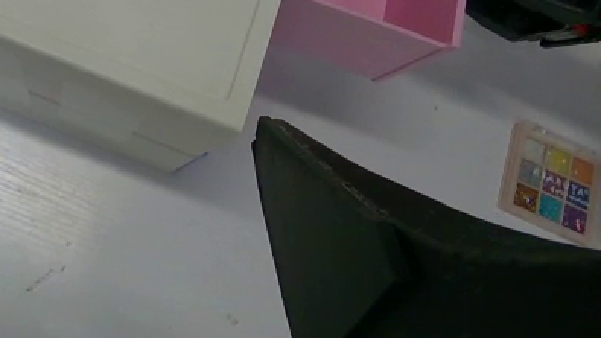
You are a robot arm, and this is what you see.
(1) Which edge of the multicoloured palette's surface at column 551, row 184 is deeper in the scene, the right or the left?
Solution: The right edge
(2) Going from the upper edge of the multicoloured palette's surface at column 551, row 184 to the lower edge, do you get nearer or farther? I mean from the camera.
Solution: Nearer
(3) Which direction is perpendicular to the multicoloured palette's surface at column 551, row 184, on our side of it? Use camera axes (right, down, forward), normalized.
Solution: [0.38, -0.14, -0.91]
